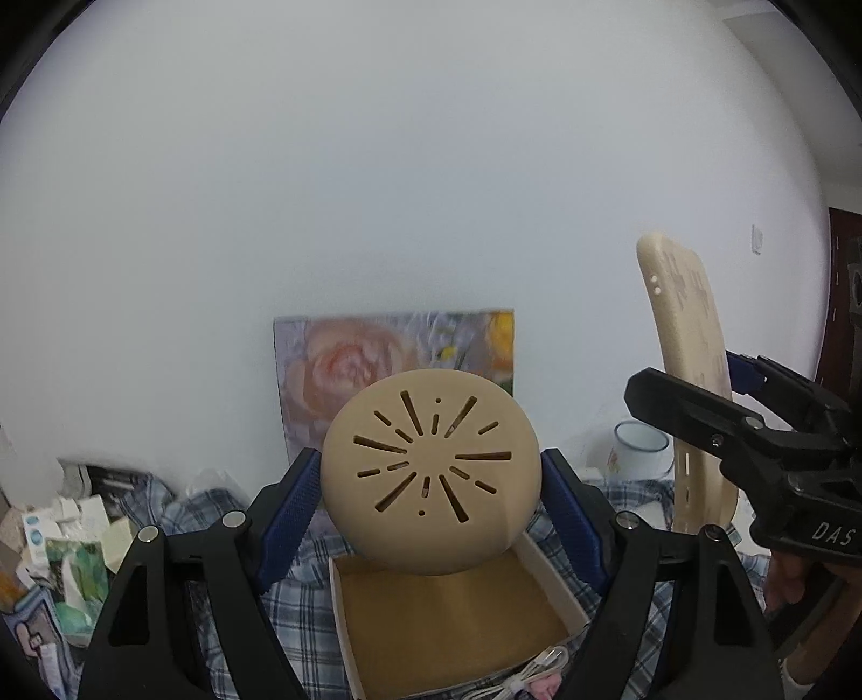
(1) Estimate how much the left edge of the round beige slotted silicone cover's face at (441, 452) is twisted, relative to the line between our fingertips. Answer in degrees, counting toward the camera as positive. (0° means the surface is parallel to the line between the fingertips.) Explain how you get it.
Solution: Normal (right, down, forward): (-0.01, -0.68, -0.74)
Line between the fingertips: (1.00, 0.01, 0.01)
Result: -1
